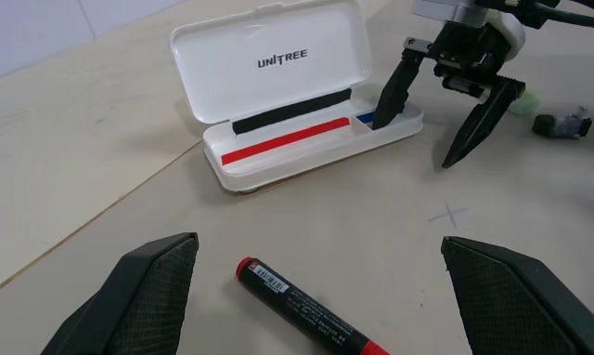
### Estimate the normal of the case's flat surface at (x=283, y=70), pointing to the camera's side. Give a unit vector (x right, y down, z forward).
(0.33, 0.24, -0.91)

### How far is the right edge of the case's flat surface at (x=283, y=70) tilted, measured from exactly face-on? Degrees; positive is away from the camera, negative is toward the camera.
17

